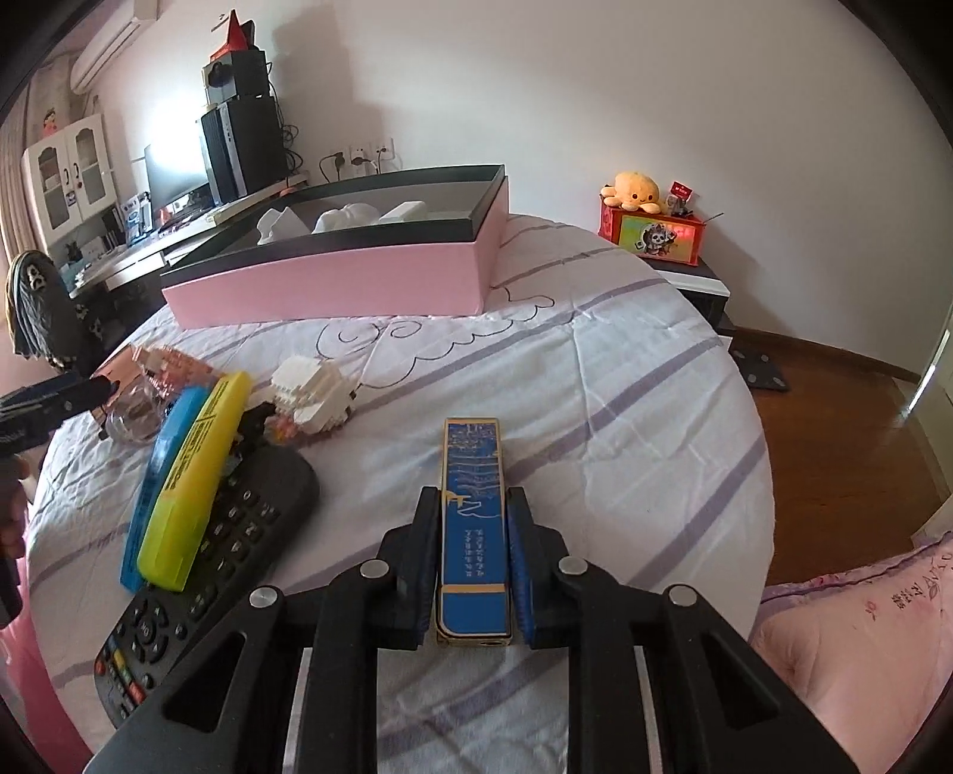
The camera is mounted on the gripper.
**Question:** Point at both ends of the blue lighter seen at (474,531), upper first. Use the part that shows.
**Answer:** (473,417) and (475,644)

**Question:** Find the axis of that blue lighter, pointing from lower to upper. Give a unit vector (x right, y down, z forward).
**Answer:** [-0.01, -0.62, 0.78]

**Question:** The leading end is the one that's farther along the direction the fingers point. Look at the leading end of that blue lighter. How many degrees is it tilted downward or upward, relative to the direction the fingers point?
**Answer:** up by 27 deg

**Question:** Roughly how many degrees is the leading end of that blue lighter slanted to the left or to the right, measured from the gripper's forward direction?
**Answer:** 0 deg

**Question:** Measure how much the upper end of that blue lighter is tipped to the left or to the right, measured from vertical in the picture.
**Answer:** 0 deg

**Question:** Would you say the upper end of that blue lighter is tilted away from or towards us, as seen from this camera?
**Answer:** away

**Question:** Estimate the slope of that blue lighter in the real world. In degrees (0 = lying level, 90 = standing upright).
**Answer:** 3 deg

